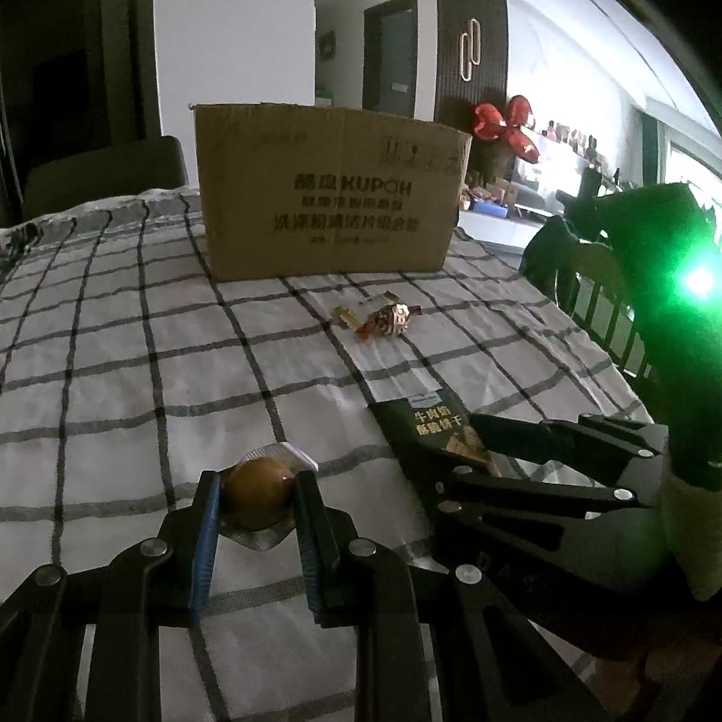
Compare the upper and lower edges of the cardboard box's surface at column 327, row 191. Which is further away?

lower

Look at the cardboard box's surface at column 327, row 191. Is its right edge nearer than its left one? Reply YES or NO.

NO

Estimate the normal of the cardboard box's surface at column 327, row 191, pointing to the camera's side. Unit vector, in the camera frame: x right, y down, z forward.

[0.36, 0.68, -0.64]

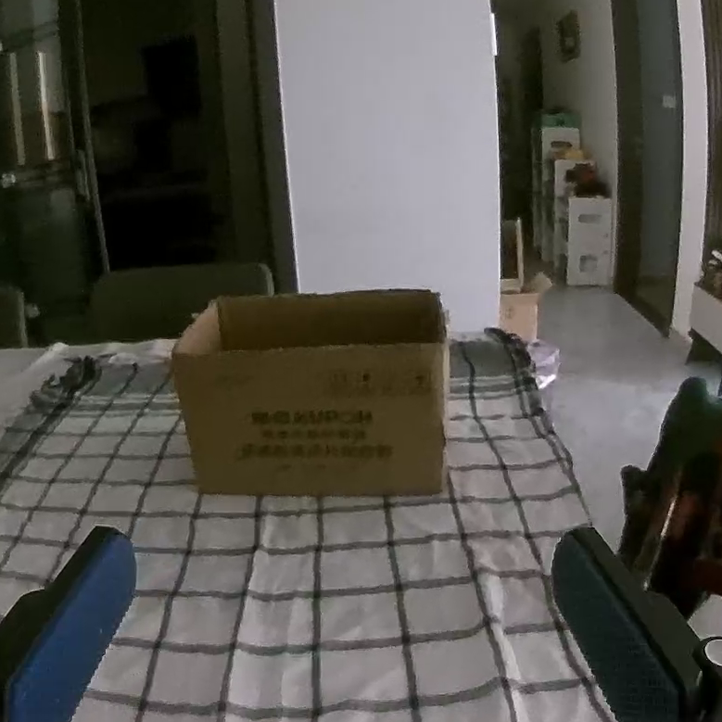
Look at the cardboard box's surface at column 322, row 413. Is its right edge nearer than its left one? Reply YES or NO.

YES

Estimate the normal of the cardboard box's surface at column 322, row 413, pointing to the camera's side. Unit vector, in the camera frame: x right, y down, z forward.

[-0.07, 0.43, -0.90]

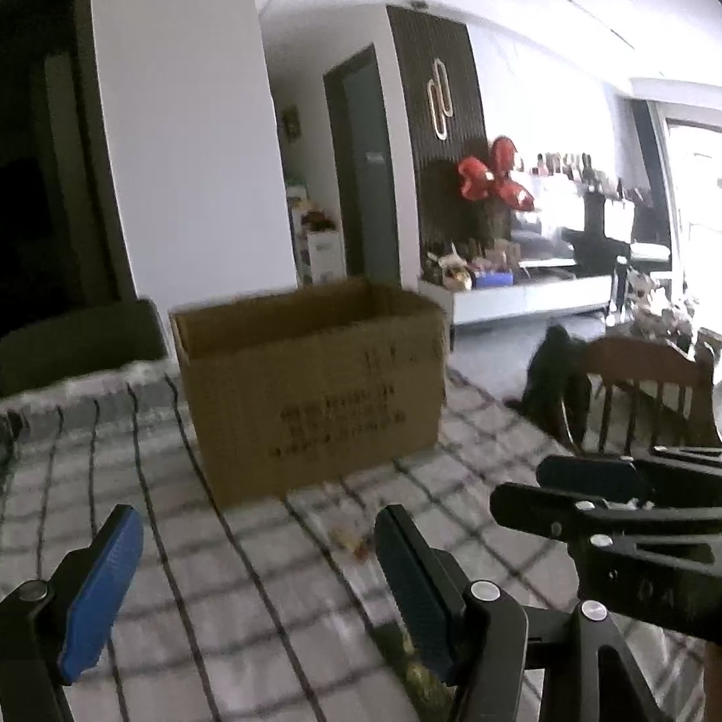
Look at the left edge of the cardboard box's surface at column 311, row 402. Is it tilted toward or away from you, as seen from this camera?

toward

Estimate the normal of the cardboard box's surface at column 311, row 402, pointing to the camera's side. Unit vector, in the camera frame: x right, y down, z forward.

[0.45, 0.39, -0.81]

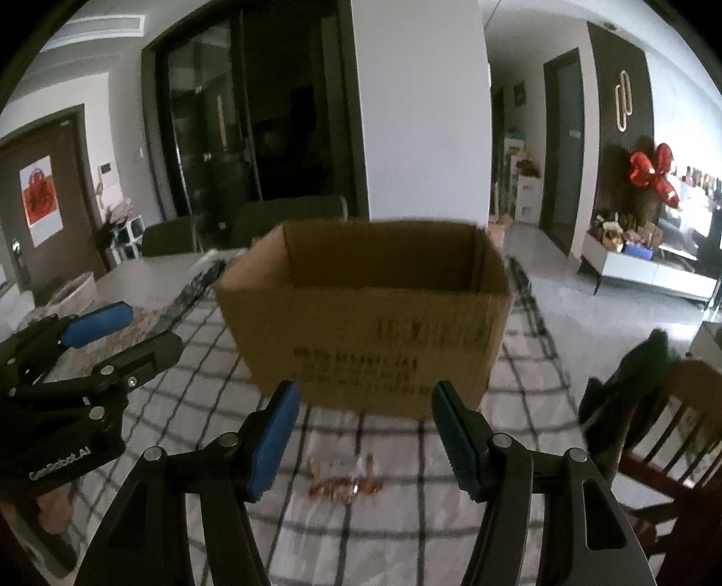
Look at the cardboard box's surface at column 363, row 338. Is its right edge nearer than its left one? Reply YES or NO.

YES

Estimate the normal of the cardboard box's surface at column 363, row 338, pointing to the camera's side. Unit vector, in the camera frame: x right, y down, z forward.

[-0.22, 0.56, -0.80]

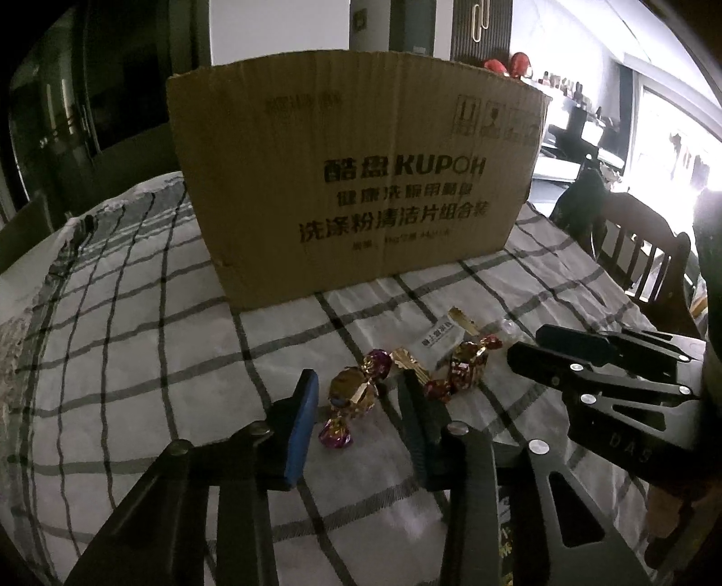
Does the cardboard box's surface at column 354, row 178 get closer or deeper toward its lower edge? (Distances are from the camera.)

deeper

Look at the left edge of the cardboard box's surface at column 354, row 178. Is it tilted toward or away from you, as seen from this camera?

toward

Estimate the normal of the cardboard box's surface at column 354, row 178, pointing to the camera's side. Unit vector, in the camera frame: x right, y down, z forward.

[0.34, 0.71, -0.62]

